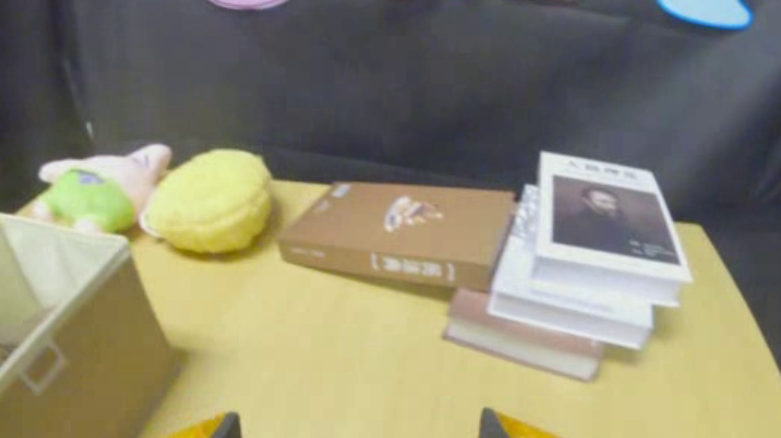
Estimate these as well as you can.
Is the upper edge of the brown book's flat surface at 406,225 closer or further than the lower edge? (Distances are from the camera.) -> Further.
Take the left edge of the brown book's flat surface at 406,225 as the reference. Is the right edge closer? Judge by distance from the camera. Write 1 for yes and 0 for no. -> 1
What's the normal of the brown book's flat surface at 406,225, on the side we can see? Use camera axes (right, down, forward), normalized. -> (-0.14, -0.85, -0.52)
